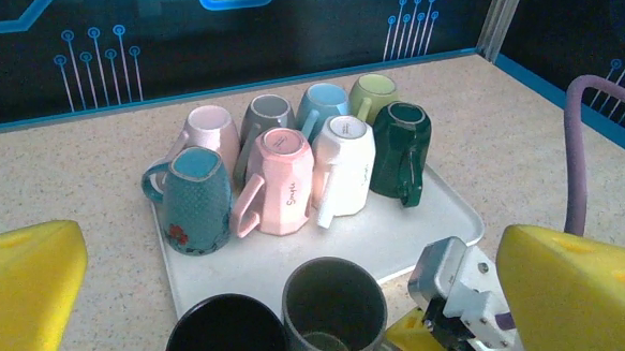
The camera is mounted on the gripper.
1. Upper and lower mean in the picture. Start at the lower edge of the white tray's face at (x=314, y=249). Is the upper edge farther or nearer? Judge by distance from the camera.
farther
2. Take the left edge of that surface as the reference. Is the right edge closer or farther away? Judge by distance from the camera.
farther away
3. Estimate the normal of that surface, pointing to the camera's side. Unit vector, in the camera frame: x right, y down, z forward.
[0.11, -0.70, -0.70]
